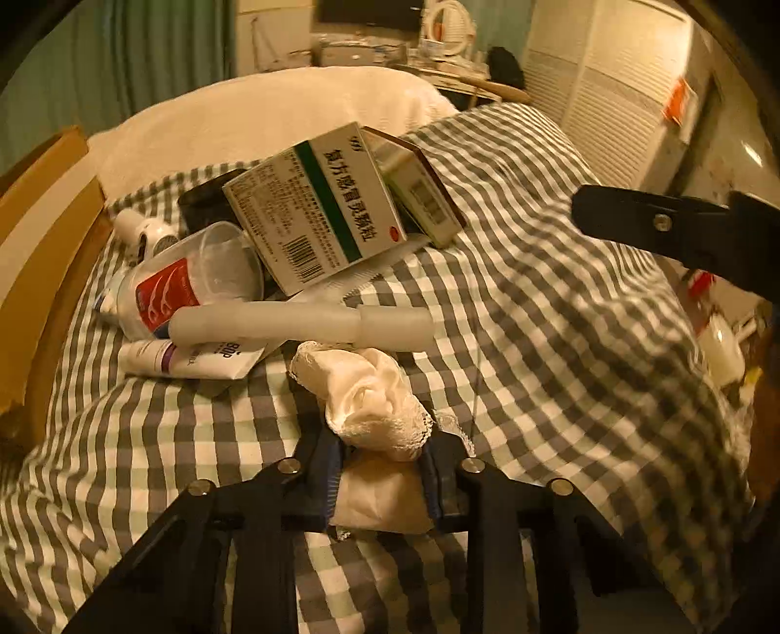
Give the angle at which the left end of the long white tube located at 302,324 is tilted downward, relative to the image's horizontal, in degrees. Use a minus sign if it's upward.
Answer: -2
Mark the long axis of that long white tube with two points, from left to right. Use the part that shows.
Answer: 170,320 and 435,329
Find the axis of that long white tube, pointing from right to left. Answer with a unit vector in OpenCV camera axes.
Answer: [-0.97, -0.05, -0.24]
